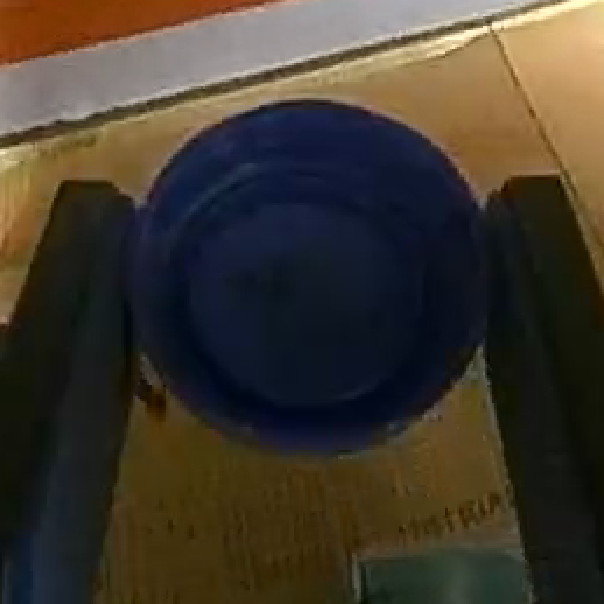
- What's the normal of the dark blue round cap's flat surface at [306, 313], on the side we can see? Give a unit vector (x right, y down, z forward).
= [0.03, 0.03, -1.00]
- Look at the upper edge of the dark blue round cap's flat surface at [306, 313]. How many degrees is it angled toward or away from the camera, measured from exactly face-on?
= toward by 2 deg
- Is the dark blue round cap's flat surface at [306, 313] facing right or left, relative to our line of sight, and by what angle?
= right by 2 deg
